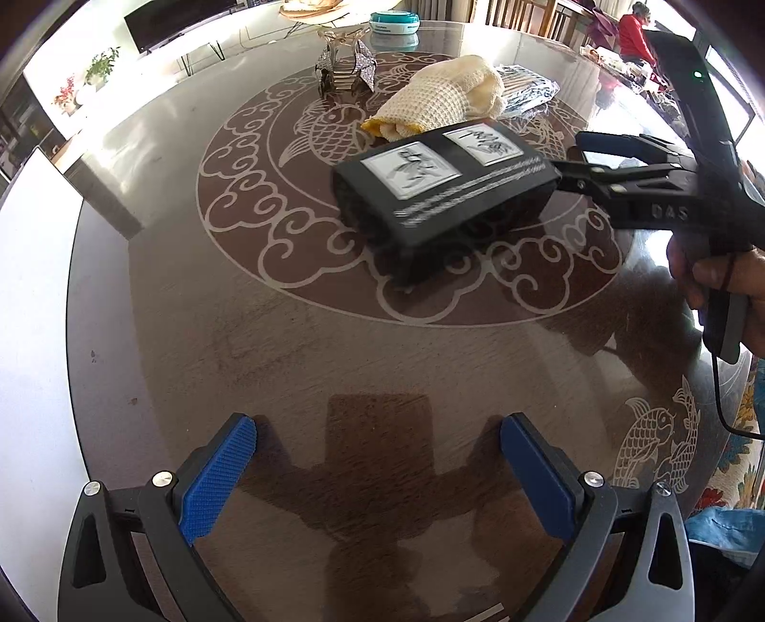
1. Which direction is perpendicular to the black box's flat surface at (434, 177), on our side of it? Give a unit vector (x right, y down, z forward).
x=-0.01, y=-0.36, z=-0.93
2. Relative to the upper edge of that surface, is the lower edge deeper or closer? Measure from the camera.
closer
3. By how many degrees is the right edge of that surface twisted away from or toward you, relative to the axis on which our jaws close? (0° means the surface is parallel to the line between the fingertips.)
3° toward
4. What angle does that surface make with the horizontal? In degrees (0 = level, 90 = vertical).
1°
